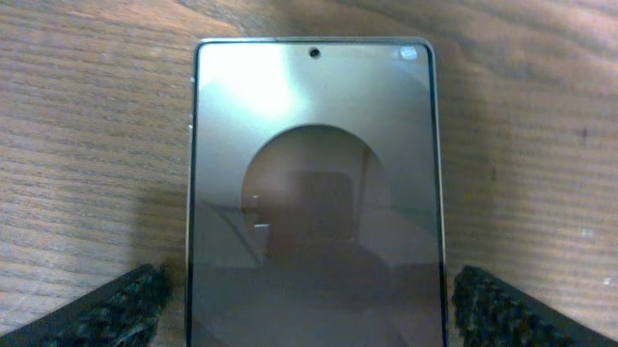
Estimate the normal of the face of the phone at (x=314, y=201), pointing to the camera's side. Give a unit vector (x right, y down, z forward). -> x=0.06, y=-0.10, z=-0.99
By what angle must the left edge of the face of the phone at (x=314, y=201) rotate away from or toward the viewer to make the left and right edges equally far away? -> turn it 5° away from the viewer
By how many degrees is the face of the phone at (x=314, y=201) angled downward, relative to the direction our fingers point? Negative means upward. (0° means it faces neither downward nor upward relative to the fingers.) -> -32
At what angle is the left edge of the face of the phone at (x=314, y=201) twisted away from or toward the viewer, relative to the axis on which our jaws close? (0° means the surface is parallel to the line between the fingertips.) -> 4° toward the viewer
